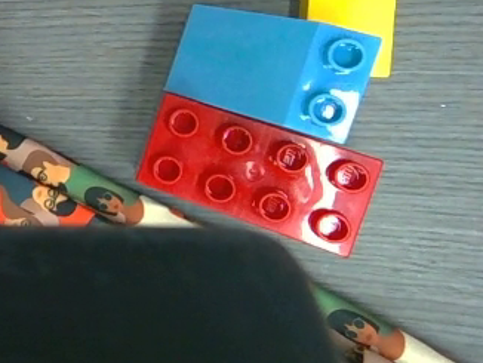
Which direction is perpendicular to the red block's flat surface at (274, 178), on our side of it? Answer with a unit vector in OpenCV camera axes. (0.13, 0.16, -0.98)
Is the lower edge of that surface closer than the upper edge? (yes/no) No.
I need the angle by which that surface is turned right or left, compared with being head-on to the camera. Right by 10 degrees.
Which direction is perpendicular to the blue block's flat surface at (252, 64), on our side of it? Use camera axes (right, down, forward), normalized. (-0.53, -0.13, -0.84)
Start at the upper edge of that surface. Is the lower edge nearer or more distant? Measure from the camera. Nearer.
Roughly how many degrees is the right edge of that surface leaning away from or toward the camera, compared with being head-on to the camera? Toward by 32 degrees.
